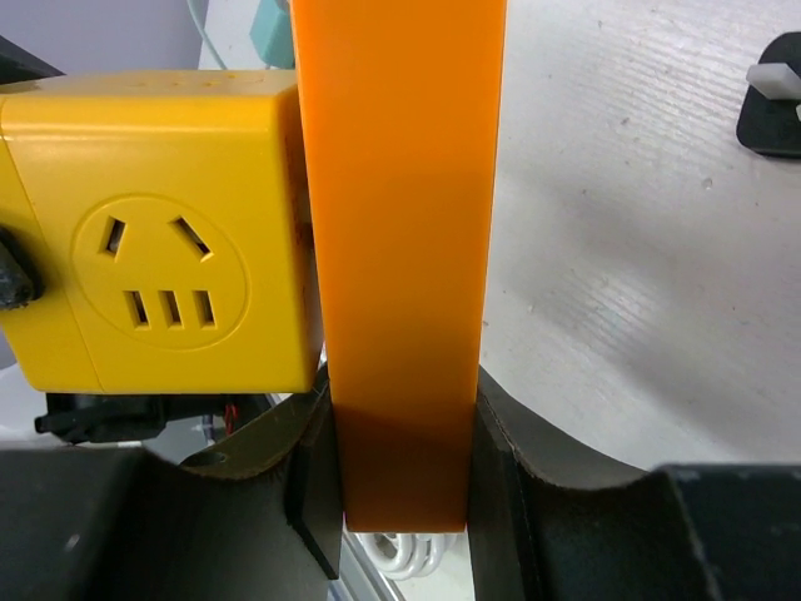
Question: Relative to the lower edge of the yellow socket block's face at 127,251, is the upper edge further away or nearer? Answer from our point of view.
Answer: Nearer

